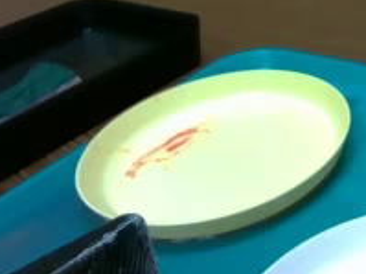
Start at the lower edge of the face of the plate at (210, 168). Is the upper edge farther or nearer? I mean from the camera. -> Farther
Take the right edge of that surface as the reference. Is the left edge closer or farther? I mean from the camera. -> Farther
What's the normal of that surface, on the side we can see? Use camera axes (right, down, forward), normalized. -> (-0.24, -0.83, -0.51)
